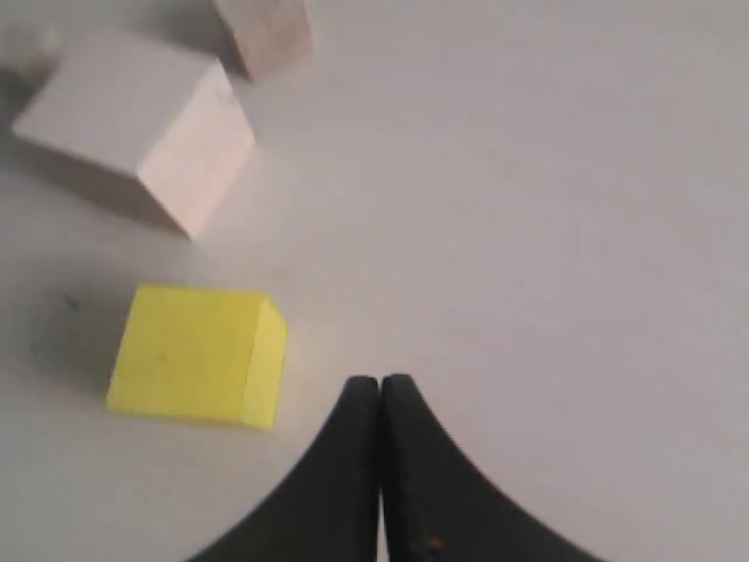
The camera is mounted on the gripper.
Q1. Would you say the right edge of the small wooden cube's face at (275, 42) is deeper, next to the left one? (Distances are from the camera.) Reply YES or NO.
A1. YES

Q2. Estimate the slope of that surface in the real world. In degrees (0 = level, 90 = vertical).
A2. 86 degrees.

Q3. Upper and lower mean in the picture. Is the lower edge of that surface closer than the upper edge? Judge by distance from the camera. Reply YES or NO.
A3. NO

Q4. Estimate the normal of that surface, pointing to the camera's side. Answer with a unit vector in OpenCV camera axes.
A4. x=0.46, y=0.83, z=-0.32

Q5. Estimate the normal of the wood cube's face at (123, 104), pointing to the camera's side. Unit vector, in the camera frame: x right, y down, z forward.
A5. x=-0.06, y=-0.40, z=-0.92

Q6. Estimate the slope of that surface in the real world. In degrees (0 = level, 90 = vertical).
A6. 0 degrees.

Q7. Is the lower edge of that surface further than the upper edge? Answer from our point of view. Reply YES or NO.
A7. NO

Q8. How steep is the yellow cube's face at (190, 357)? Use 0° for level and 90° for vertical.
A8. 1 degree.

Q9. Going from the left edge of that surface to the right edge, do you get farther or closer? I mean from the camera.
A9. Closer.

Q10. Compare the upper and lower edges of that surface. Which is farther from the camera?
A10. Upper.

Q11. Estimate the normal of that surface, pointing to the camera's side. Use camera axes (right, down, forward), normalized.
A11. x=-0.08, y=-0.38, z=-0.92

